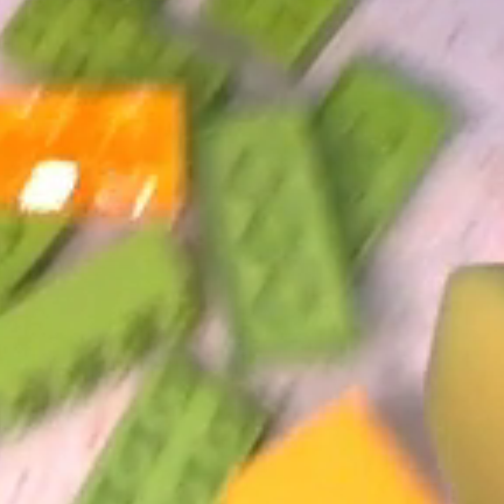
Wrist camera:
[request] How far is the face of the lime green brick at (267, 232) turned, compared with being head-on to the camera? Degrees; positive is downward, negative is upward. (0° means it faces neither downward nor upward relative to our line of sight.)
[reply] -9
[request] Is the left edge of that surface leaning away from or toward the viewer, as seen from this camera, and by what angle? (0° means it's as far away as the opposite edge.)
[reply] Toward by 1°.
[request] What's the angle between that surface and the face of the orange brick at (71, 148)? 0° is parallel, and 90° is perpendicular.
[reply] 16°.
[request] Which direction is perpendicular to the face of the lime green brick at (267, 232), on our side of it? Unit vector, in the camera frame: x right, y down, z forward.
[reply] x=0.01, y=-0.15, z=-0.99
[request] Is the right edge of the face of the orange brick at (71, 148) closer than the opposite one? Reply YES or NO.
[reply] YES
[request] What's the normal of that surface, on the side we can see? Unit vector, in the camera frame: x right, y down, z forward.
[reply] x=-0.18, y=0.05, z=-0.98
